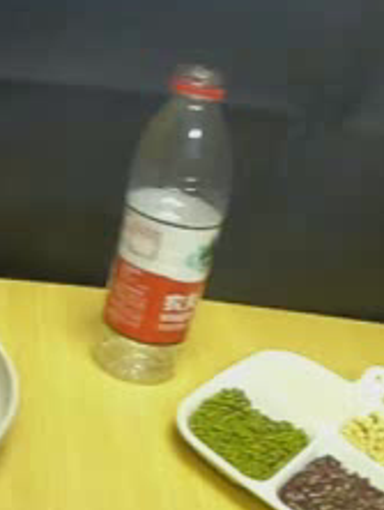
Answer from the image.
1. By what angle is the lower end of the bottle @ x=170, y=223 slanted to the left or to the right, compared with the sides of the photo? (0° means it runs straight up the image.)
to the left by 13°
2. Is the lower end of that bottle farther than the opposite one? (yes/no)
yes
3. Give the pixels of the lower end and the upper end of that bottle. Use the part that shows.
x=126, y=379 and x=200, y=66
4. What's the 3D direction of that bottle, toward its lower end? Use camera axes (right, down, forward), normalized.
(-0.25, 0.94, 0.23)
